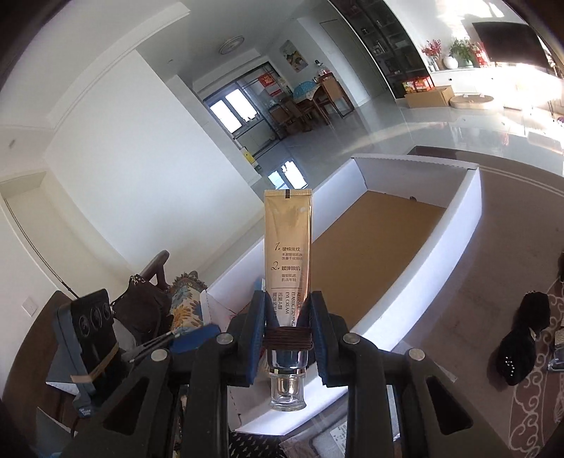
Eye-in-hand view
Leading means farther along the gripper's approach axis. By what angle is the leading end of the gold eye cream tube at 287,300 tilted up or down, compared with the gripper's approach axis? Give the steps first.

Ends: upper 288,189; lower 286,410
Axis, lower to upper (right, down, forward): (0.02, -0.96, 0.28)
Fingers: (0.02, -0.20, 0.98)
Result: up by 62 degrees

